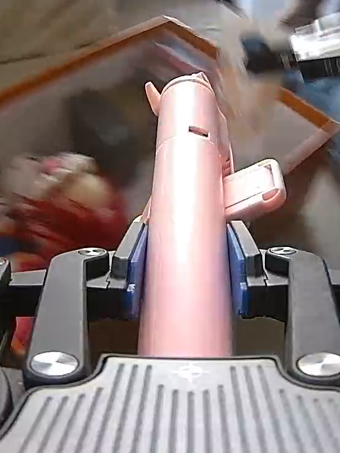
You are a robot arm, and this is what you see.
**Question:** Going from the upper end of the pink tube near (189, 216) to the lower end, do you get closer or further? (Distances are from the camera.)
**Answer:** closer

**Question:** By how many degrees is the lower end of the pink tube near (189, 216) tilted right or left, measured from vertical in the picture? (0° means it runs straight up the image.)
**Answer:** left by 2 degrees

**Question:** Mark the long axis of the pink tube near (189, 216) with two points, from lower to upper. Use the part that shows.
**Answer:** (185, 357) and (194, 73)

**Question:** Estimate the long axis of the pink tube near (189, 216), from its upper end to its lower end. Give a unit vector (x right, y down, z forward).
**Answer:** [-0.05, 0.78, -0.62]

